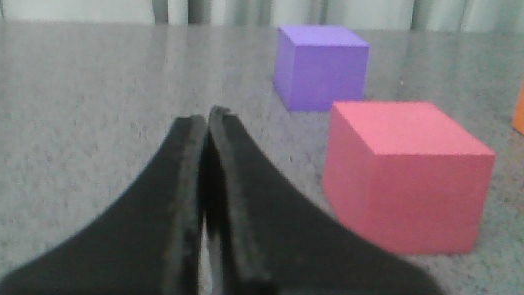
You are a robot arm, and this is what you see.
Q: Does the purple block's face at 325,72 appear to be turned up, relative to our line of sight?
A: no
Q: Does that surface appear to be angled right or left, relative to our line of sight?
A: right
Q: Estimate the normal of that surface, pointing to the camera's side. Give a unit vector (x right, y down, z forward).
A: [0.17, 0.49, -0.85]
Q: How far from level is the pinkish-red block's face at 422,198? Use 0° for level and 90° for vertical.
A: 90°
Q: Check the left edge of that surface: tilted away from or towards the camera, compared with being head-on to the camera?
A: towards
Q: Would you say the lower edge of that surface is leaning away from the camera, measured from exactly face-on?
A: yes
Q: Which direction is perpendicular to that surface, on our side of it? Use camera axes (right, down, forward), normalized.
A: [0.16, 0.50, -0.85]
